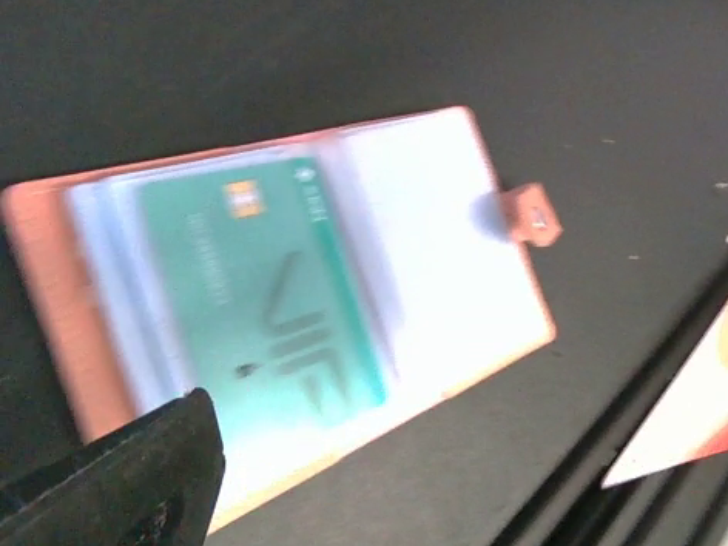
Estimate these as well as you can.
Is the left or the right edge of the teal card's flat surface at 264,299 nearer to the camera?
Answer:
The left edge
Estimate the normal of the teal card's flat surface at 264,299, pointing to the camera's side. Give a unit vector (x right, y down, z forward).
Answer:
[0.43, -0.15, -0.89]
